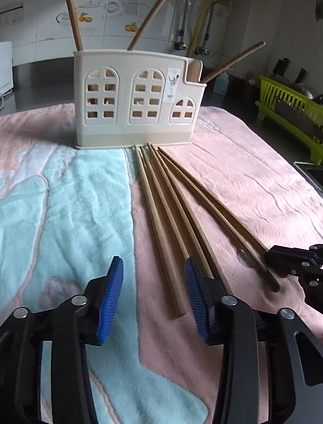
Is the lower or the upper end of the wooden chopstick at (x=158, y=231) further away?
upper

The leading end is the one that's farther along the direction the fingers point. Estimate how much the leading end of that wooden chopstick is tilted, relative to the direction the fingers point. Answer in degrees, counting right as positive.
-15

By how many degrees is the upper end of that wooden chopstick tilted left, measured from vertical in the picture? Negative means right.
16

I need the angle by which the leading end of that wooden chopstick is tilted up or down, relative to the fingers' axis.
34° up

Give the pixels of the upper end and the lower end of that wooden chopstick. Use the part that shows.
(x=134, y=145) and (x=182, y=315)

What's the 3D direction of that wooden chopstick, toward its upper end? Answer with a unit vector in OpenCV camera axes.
x=-0.24, y=-0.74, z=0.62

